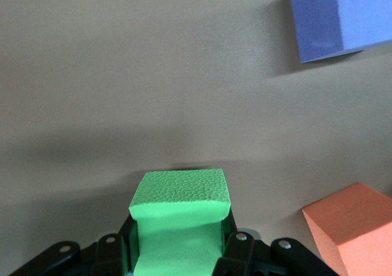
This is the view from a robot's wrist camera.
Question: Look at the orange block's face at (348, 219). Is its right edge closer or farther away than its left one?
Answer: Closer.

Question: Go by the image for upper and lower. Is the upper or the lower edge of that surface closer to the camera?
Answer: Lower.

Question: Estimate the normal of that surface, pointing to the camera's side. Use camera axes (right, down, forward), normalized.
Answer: x=-0.43, y=-0.89, z=-0.18

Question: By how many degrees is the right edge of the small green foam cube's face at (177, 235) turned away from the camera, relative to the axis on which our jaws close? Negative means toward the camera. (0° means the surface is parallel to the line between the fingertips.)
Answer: 0

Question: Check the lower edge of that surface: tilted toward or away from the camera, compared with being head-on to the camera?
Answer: Away.

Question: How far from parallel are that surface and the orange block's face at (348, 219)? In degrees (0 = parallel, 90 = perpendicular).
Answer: 86°.

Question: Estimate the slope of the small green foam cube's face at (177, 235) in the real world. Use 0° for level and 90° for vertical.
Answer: 4°.

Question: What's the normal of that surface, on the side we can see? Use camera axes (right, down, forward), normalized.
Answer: x=0.01, y=0.11, z=-0.99

